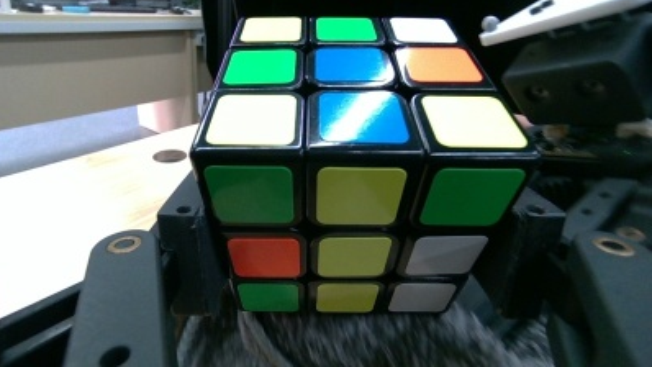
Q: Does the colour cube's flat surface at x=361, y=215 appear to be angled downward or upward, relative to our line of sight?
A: downward
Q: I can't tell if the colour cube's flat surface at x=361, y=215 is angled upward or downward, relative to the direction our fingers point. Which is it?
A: downward
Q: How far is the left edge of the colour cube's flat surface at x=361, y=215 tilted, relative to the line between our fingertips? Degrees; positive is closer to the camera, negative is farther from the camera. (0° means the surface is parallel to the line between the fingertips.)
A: -2
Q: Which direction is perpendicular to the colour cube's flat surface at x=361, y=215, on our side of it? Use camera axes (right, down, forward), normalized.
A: [0.00, 0.69, -0.73]
